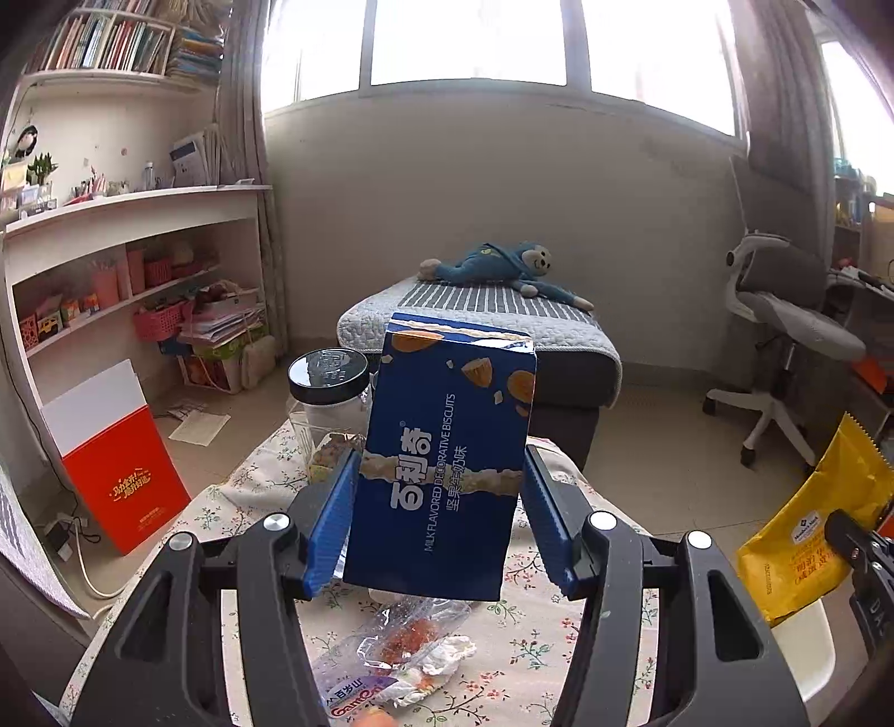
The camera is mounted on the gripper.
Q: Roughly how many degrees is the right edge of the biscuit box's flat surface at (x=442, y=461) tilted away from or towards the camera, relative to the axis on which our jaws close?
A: 2° away from the camera
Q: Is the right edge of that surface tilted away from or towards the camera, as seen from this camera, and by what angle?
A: 3° away from the camera
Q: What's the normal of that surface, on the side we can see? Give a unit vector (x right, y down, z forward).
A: x=0.07, y=-0.22, z=-0.97
